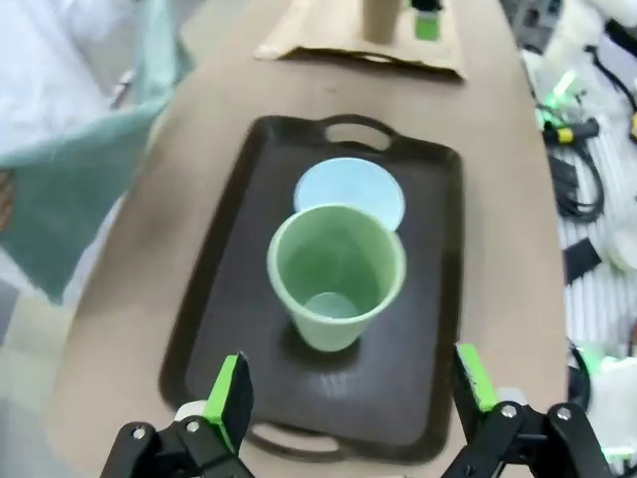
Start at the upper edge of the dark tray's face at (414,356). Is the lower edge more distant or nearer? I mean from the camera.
Nearer.

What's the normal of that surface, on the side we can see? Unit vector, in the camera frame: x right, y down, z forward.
(0.02, -0.46, -0.89)

